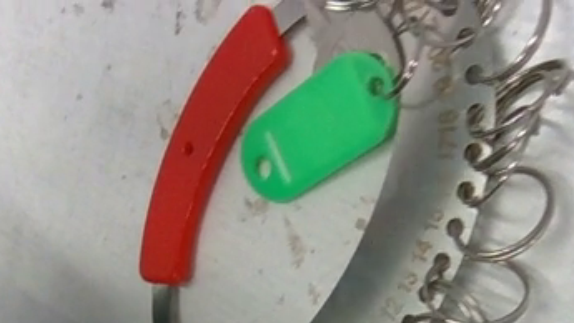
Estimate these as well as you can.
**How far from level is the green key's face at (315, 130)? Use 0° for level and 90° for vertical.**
9 degrees

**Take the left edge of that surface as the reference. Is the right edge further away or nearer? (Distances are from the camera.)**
nearer

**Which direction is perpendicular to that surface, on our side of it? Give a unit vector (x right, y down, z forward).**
x=-0.58, y=0.06, z=-0.81

